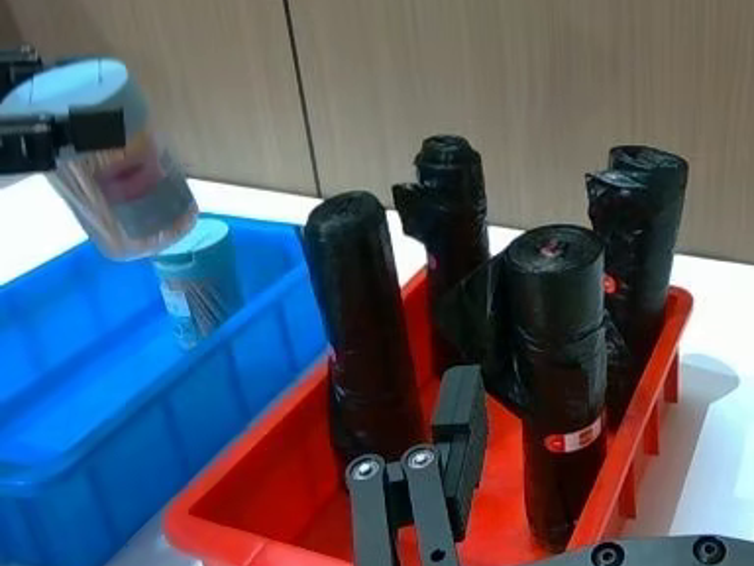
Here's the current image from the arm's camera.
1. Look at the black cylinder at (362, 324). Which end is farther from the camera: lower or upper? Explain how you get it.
Ends: upper (339, 194); lower (386, 461)
Axis, lower to upper (right, down, forward): [-0.16, -0.88, -0.44]
Result: Lower
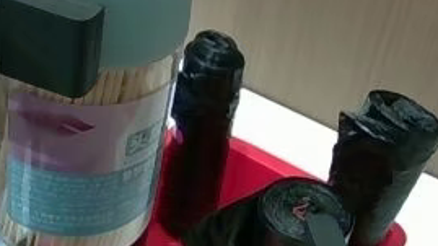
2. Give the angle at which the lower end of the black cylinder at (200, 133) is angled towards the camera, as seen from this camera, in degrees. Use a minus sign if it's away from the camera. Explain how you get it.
Ends: lower (180, 238); upper (219, 32)
Axis, upper to lower (right, down, forward): [-0.17, 0.79, 0.59]
Result: -38
